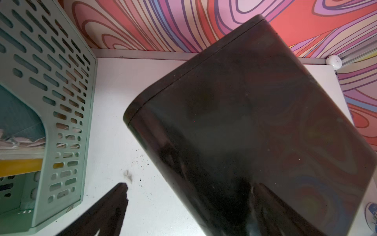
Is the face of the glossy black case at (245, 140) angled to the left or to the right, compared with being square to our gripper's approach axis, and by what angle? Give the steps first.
Normal (right, down, forward): x=0.18, y=-0.20, z=-0.96
Fingers: x=0.00, y=-0.46, z=0.89
Result: 14 degrees to the right.
